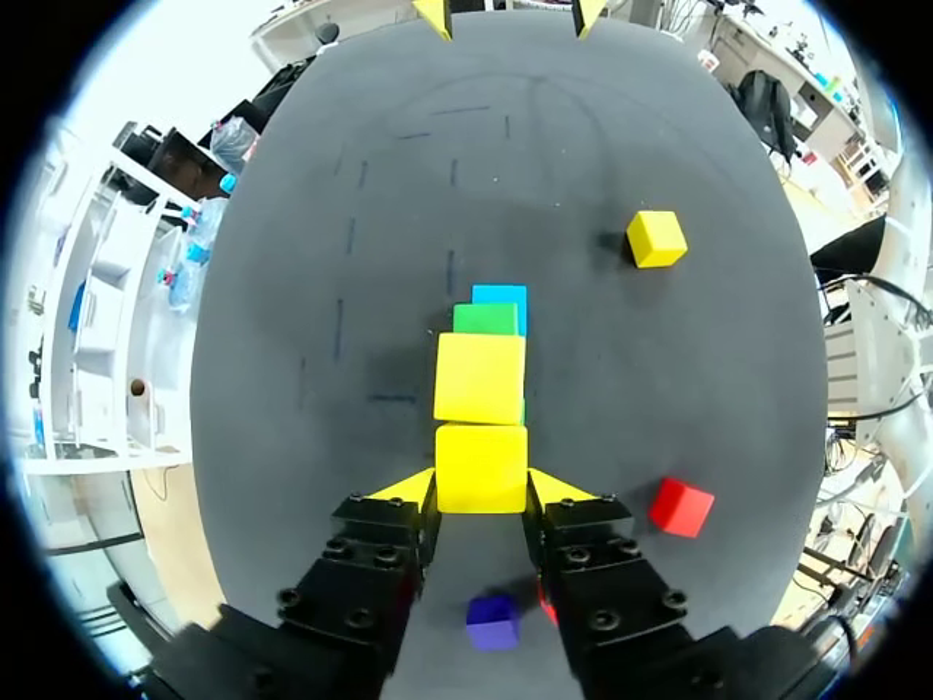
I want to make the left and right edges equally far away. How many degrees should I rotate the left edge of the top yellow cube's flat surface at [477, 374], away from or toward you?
turn it 5 degrees toward me
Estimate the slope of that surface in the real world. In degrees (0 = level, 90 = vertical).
2 degrees
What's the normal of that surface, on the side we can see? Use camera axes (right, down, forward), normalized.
x=-0.12, y=-0.14, z=-0.98
